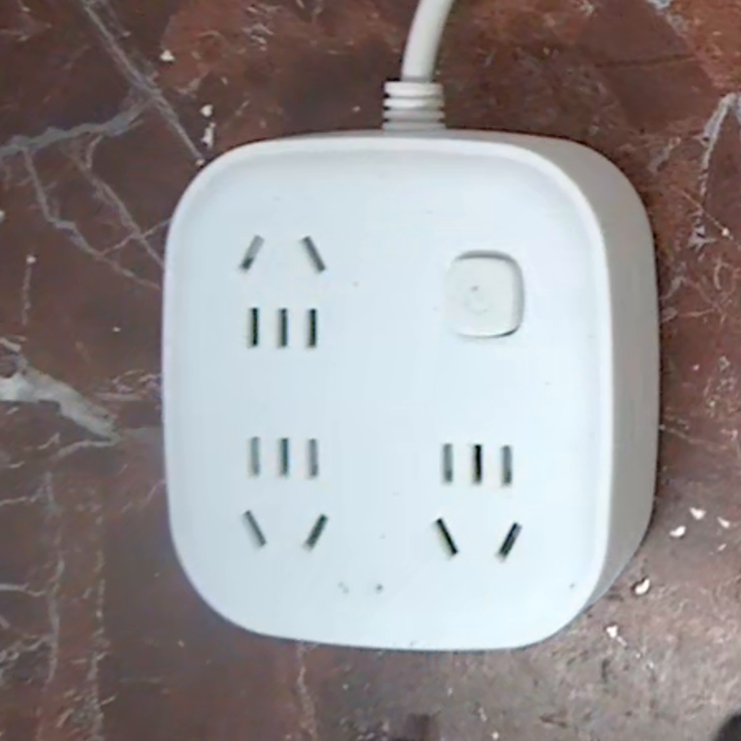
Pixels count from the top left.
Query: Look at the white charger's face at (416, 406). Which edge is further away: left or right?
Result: The left edge
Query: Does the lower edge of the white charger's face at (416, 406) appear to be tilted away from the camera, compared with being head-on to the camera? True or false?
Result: True
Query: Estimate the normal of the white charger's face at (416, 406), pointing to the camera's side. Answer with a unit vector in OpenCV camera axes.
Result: (-0.53, 0.19, -0.82)
